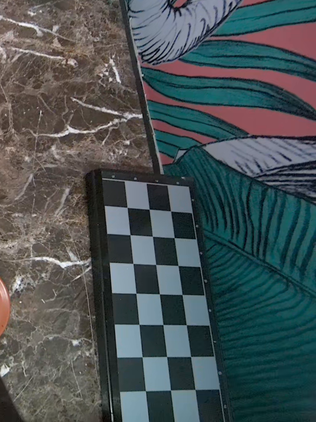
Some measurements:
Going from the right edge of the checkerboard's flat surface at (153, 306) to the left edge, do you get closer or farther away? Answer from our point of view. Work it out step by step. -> Normal (right, down, forward): x=0.74, y=-0.17, z=-0.65
Result: closer
